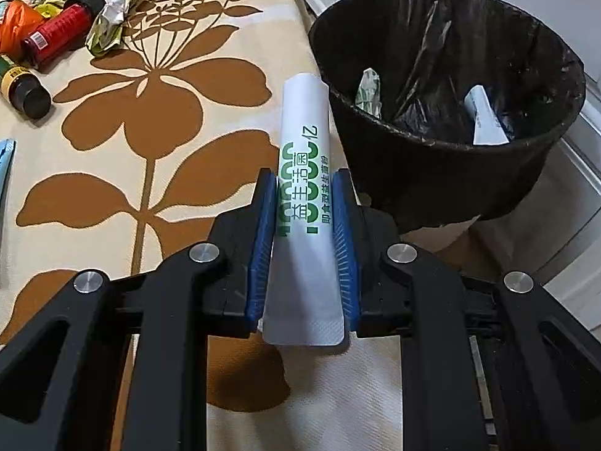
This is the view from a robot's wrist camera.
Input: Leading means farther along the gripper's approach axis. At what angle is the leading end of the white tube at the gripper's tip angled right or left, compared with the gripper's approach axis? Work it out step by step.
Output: Ends: upper (304, 73); lower (304, 345)
Axis, lower to upper (right, down, forward): (0.00, -0.90, 0.44)
Fingers: (0.01, -0.58, 0.81)
Result: 0°
